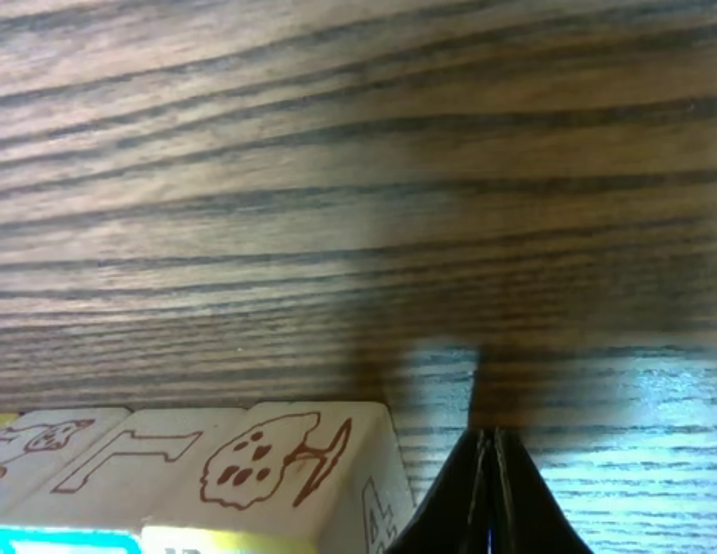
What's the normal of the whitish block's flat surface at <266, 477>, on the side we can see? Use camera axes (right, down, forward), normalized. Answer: (-0.24, -0.91, -0.32)
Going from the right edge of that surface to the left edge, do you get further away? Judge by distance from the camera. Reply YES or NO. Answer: YES
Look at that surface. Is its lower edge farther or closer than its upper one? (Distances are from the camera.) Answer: closer
